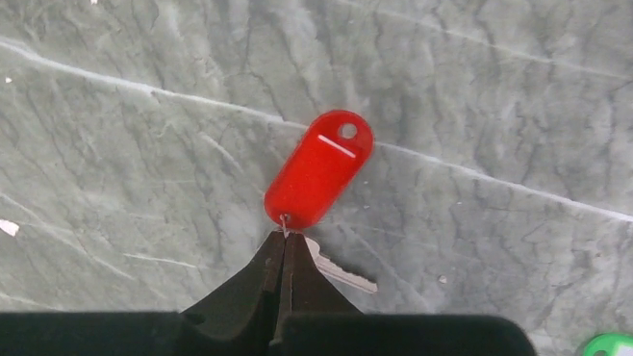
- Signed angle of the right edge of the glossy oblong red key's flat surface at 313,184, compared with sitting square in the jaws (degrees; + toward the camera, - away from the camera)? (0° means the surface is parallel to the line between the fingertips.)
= 7
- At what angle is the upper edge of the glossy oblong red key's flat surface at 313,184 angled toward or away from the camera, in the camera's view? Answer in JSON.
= {"direction": "toward", "degrees": 31}
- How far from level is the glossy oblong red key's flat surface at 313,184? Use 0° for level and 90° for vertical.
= 2°
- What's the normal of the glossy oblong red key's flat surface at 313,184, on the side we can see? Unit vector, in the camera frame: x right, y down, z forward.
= (-0.09, 0.51, -0.86)
